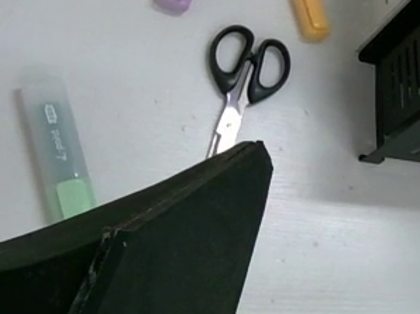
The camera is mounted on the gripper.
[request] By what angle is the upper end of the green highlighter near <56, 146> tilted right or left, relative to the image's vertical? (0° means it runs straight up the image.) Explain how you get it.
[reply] Ends: upper <37, 75>; lower <74, 216>
Result: Left by 15 degrees
